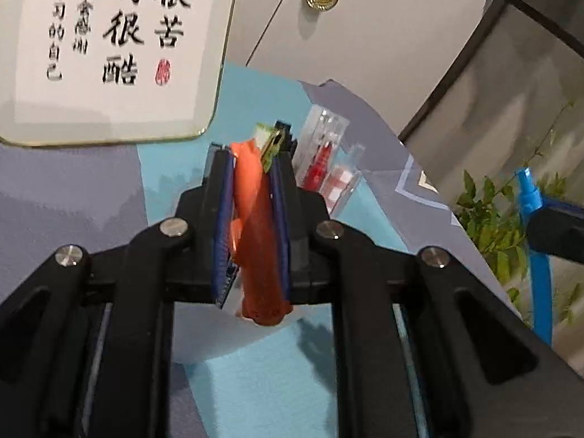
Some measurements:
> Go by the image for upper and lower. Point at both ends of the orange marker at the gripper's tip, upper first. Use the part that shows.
<244, 140> and <264, 326>
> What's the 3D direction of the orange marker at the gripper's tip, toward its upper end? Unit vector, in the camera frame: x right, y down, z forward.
[-0.15, -0.97, 0.21]
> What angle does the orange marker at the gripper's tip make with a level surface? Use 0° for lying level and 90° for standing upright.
19 degrees.
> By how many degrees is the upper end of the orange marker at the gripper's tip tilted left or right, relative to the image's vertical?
Left by 6 degrees.
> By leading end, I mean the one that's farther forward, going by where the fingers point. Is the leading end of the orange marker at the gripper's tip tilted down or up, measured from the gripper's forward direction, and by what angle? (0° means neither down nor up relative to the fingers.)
Up by 38 degrees.
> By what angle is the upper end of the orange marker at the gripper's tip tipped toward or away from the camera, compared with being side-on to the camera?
Away from the camera by 11 degrees.
